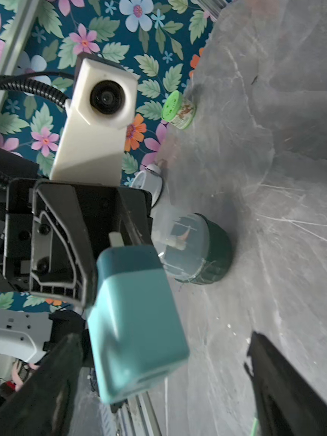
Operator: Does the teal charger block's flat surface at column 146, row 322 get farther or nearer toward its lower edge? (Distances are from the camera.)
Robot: Nearer.
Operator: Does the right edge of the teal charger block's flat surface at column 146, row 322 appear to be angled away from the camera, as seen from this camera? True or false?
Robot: True.
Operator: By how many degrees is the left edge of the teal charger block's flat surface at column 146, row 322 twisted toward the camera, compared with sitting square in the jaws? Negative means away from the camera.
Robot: 11
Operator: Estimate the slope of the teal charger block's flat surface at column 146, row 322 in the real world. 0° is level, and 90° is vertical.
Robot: 67°.
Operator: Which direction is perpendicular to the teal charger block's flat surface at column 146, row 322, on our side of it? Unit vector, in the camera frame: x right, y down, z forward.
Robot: (0.22, -0.53, -0.82)
